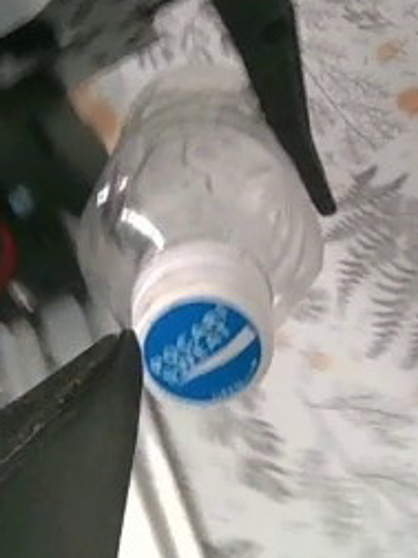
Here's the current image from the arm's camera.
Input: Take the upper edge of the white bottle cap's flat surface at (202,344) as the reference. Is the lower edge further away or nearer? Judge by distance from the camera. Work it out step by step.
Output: Normal (right, down, forward): (0.04, 0.32, -0.94)
Result: further away
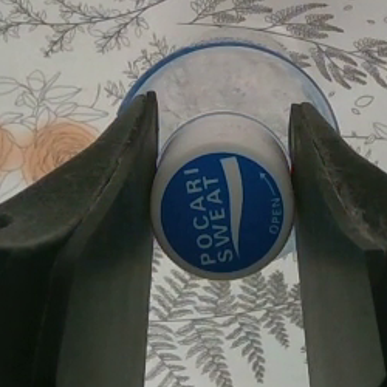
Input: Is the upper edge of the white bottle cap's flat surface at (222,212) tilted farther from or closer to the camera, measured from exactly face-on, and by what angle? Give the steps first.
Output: Normal (right, down, forward): (-0.04, 0.23, -0.97)
Result: closer by 15 degrees
